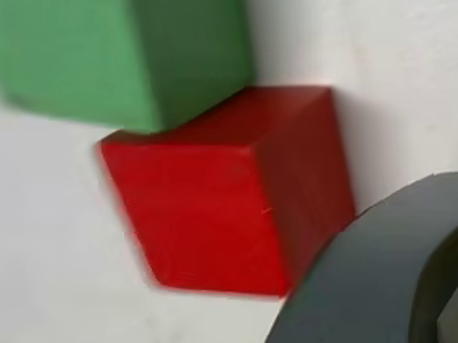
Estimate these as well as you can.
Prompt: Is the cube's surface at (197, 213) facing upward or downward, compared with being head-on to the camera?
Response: down

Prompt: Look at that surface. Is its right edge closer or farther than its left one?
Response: closer

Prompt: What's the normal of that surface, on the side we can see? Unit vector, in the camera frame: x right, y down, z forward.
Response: (-0.52, 0.43, -0.74)

